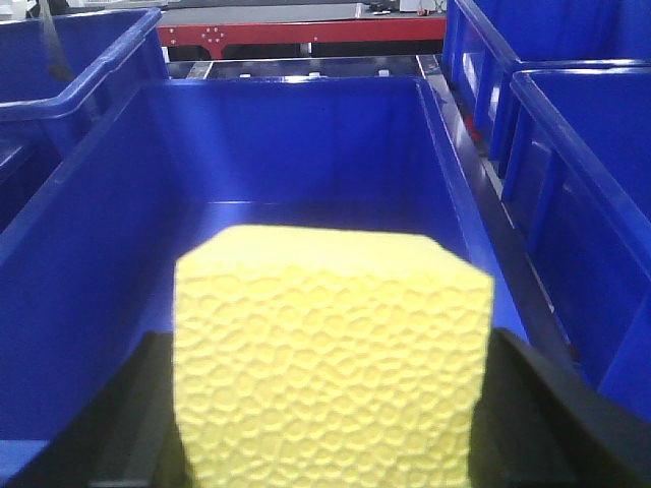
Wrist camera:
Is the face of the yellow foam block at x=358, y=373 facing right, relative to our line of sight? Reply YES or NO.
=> YES
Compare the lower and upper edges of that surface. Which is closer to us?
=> upper
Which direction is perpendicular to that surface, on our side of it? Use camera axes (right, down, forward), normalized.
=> [0.07, 0.27, -0.96]
